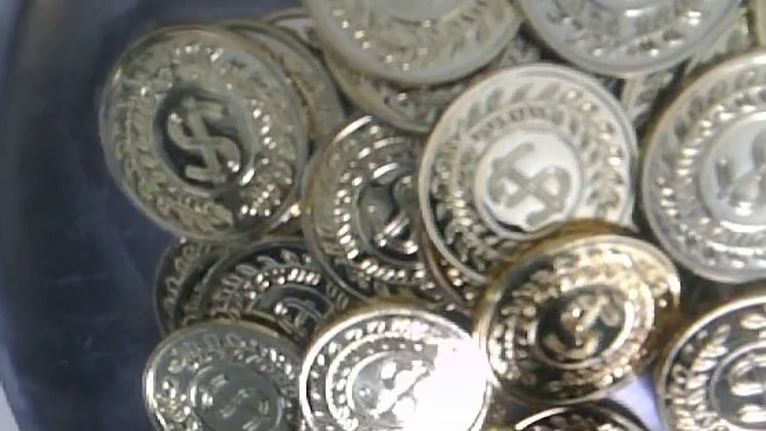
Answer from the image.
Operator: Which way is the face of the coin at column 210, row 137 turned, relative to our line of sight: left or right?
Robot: left
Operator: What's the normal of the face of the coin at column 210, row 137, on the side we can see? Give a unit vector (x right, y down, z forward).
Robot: [-0.18, 0.18, -0.97]
